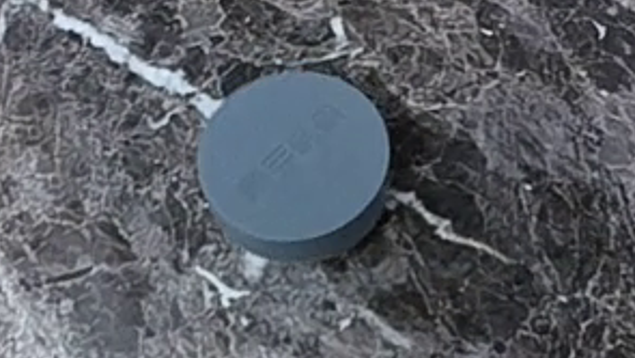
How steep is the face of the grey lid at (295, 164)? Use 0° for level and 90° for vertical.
1°
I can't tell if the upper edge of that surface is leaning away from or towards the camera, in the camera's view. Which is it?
away from the camera
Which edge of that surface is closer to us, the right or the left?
the right edge
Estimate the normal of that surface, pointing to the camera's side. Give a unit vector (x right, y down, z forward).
(-0.16, -0.29, -0.94)
